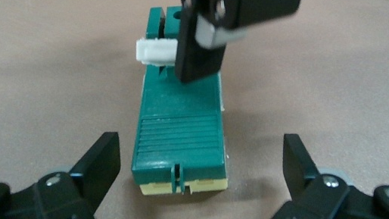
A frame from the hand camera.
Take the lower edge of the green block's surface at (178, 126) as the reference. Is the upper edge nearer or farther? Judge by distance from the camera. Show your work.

Normal (right, down, forward): [-0.09, -0.55, -0.83]
Result: Farther.

